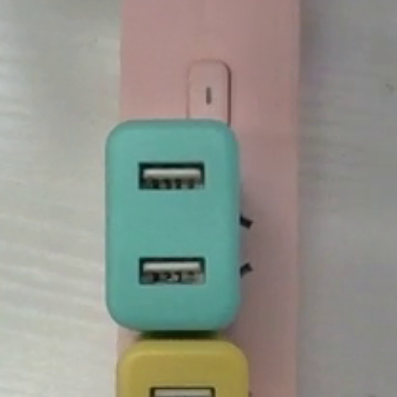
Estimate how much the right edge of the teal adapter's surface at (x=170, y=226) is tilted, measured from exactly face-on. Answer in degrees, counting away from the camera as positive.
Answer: -2
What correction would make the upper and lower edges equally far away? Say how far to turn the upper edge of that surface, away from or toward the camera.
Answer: Turn it 7° toward the camera
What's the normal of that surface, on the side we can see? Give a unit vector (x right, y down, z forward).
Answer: (0.00, -0.15, -0.99)
